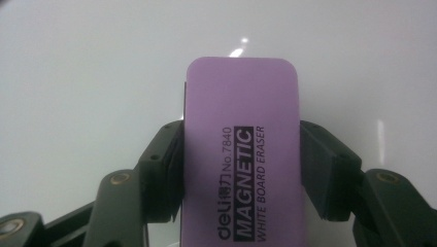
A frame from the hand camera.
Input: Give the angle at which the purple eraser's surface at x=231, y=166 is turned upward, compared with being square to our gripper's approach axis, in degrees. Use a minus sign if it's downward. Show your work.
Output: Normal (right, down, forward): (-0.05, -0.15, -0.99)
Fingers: (0.00, -0.32, 0.95)
Result: 27
